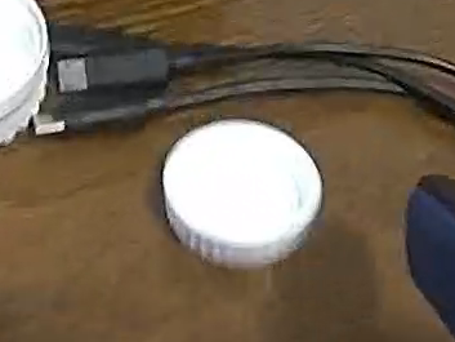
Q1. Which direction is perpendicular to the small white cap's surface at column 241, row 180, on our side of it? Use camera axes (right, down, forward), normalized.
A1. x=0.09, y=-0.54, z=-0.84

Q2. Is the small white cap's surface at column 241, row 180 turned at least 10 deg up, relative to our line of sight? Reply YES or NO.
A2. YES

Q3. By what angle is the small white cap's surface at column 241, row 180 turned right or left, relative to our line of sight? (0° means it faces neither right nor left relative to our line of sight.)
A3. 7 deg right

